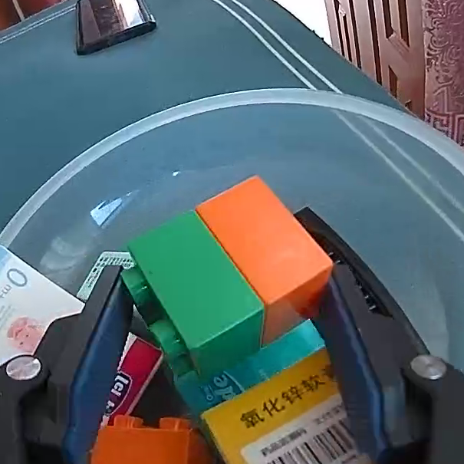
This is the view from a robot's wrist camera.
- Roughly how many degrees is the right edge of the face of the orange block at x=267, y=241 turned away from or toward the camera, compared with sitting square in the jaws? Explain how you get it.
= Normal (right, down, forward): (0.02, -0.52, -0.85)
Line between the fingertips: (1.00, 0.00, 0.02)
Result: 0°.
